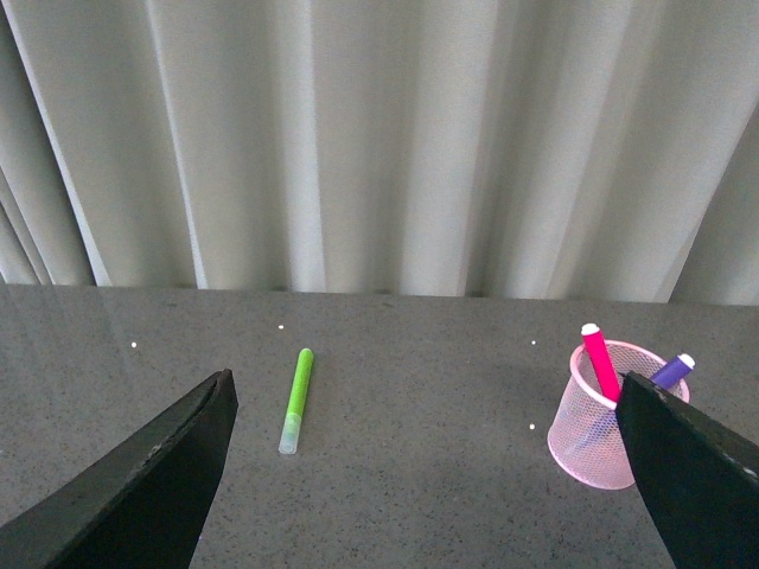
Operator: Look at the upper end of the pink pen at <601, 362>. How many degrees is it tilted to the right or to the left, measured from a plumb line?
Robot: 35 deg left
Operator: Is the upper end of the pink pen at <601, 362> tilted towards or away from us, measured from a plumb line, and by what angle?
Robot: 9 deg away
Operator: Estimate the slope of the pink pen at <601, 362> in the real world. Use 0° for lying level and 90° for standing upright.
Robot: 54 deg
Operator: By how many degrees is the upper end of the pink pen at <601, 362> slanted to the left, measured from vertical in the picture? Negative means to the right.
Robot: 20
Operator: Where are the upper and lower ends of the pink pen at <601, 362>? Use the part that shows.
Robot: <587, 323> and <615, 401>
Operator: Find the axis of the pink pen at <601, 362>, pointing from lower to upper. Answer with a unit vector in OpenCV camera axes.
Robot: x=-0.37, y=-0.93, z=-0.06
